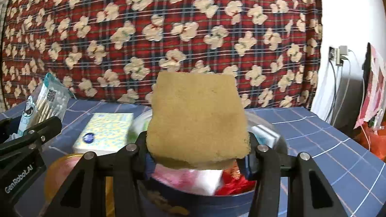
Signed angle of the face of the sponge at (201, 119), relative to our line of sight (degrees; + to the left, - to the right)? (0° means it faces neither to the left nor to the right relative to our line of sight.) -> -7
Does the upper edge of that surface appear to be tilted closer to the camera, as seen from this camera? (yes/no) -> no
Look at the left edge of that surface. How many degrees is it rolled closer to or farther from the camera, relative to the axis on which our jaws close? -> closer by 5°
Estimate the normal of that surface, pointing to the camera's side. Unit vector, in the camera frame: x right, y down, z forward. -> (0.07, -0.51, -0.86)
